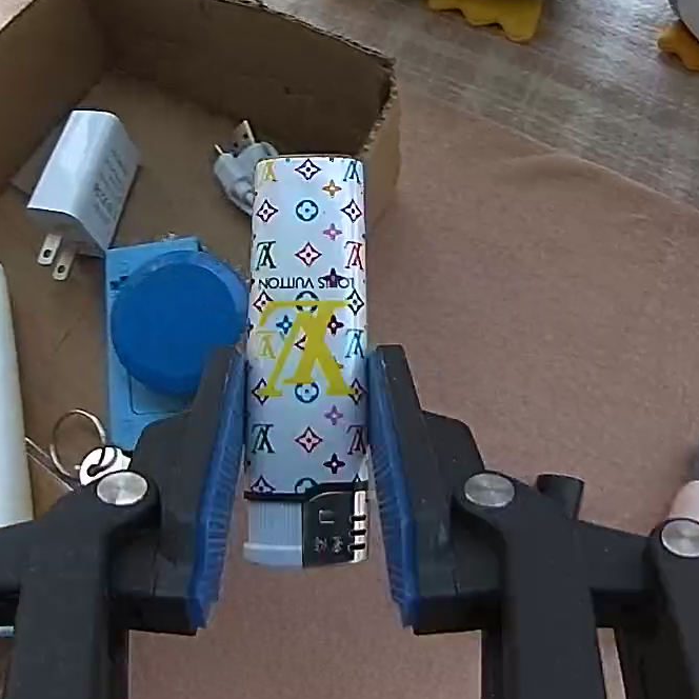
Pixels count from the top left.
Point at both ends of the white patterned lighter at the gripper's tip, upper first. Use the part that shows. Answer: (306, 156) and (311, 566)
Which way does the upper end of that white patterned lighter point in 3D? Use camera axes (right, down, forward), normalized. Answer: (-0.03, -0.99, 0.12)
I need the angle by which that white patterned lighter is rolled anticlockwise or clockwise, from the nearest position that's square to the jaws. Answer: 1 degree anticlockwise
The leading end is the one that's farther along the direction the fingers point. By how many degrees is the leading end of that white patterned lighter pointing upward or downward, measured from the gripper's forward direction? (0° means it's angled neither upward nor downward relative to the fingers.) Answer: 55 degrees upward
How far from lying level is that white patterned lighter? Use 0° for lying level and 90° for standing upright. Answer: 12 degrees
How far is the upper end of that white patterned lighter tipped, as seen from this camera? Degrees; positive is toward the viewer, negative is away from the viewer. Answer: -7
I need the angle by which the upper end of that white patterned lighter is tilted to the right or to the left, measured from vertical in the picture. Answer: 1 degree to the left
